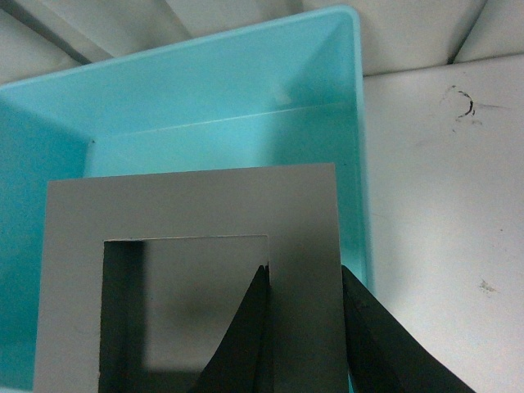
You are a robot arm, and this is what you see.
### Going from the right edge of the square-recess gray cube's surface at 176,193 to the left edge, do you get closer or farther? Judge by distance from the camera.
farther

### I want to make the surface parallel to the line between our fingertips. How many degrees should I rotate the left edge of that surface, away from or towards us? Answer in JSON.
{"turn": "towards", "degrees": 6}

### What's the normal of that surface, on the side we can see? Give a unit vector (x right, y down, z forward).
(-0.11, -0.15, -0.98)

